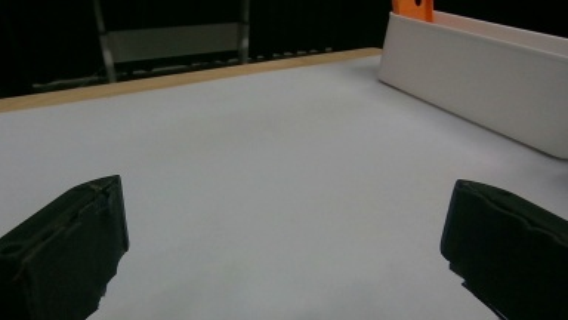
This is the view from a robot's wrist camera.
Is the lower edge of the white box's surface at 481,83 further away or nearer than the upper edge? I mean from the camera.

further away

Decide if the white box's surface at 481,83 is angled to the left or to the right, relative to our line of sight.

to the left

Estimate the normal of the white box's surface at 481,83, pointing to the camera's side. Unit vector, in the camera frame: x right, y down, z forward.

(-0.81, 0.30, -0.51)

